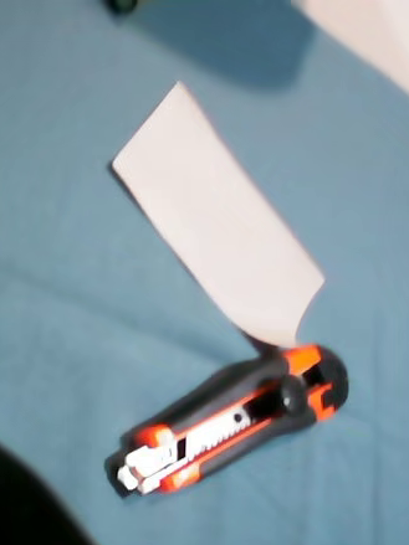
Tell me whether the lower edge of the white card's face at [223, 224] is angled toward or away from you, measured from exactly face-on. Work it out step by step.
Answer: Normal (right, down, forward): x=0.76, y=-0.31, z=-0.57
Result: Toward.
